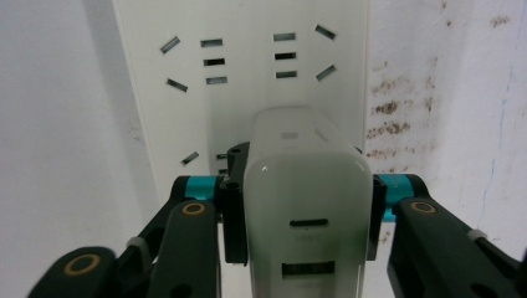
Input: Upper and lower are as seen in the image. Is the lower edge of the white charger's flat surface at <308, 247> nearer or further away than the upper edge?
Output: further away
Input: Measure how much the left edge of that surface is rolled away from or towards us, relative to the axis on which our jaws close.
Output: 2° towards us
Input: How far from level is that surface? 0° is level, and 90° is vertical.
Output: 2°
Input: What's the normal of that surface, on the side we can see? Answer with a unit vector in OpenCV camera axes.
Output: (0.03, 0.30, -0.95)
